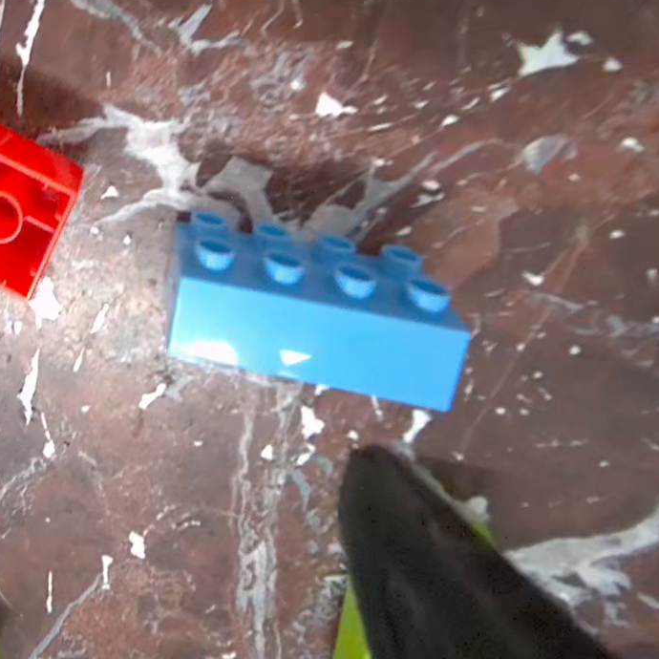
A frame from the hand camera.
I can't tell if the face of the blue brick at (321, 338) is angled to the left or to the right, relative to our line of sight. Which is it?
Right
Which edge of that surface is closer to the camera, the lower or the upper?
Upper
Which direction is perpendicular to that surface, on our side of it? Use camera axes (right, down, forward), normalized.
x=0.19, y=0.51, z=-0.84
